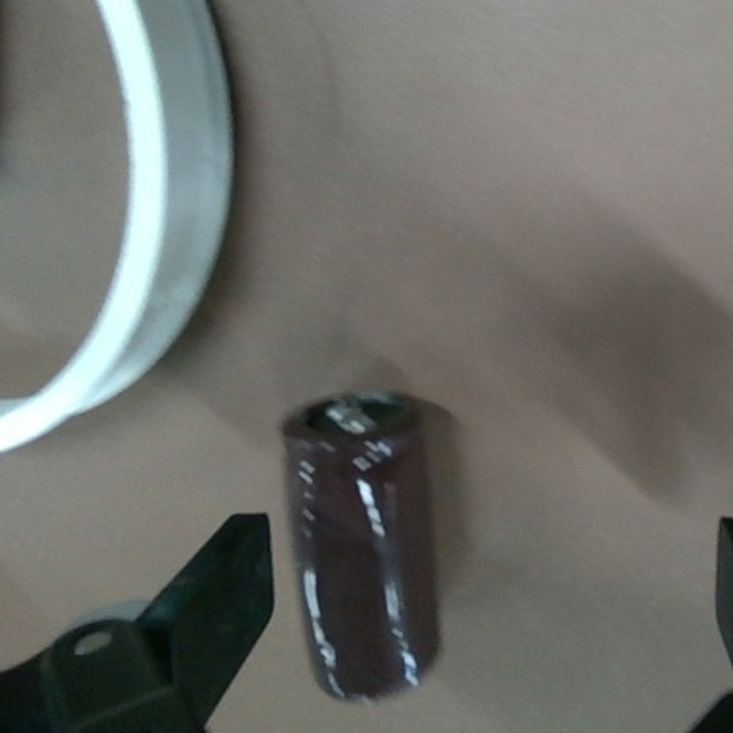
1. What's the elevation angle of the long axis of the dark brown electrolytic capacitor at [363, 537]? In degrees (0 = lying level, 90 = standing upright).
5°
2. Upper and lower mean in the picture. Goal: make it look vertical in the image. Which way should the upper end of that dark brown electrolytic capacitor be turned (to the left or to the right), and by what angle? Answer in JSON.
{"turn": "right", "degrees": 6}
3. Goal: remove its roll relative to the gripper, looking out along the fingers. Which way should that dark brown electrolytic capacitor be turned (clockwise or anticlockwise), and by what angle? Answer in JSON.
{"turn": "clockwise", "degrees": 3}
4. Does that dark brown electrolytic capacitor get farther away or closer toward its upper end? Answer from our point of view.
closer
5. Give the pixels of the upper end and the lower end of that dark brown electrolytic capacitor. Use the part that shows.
[348, 393] and [380, 698]
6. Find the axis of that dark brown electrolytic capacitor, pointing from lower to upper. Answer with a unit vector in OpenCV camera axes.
(-0.11, -0.97, -0.22)
